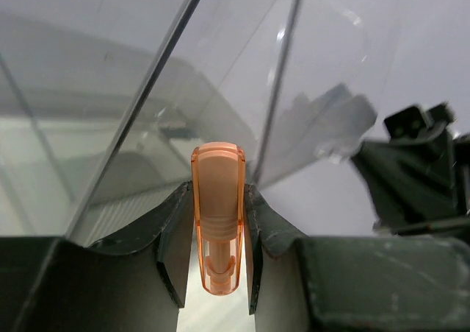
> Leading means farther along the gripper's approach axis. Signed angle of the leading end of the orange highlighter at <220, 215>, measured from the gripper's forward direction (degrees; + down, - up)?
-58
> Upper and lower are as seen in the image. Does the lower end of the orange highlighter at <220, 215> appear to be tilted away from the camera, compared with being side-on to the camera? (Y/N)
Y
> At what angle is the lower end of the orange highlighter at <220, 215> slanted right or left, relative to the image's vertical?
1 degree right.
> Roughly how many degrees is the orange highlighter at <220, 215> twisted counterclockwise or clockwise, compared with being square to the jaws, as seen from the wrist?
0 degrees.
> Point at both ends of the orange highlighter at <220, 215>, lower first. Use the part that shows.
<221, 295> and <219, 142>
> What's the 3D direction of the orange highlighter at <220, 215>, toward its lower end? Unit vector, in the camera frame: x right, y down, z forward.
[0.00, 0.94, 0.34]
